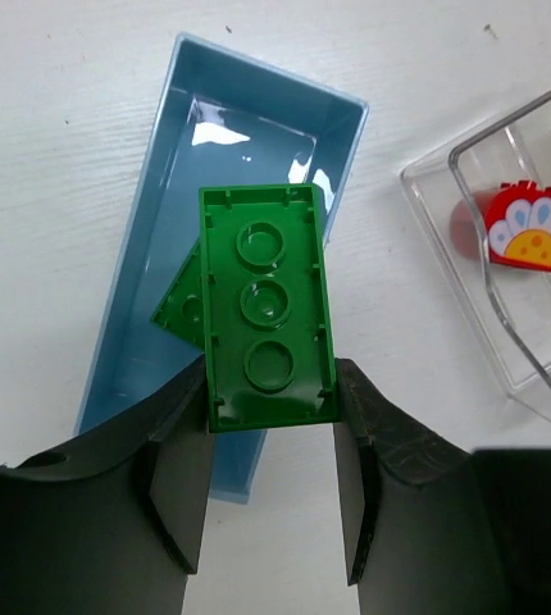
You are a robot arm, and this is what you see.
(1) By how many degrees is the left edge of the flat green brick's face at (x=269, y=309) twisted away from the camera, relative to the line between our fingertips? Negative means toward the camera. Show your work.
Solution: Normal (right, down, forward): x=0.03, y=-0.22, z=-0.97
Line between the fingertips: x=1.00, y=0.00, z=-0.05
Result: -4
